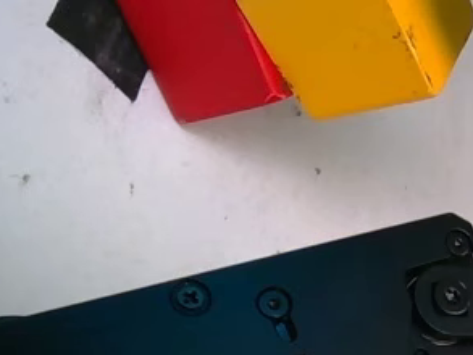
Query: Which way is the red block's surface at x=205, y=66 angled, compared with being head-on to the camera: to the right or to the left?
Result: left
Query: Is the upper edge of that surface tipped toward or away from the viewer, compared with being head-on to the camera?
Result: toward
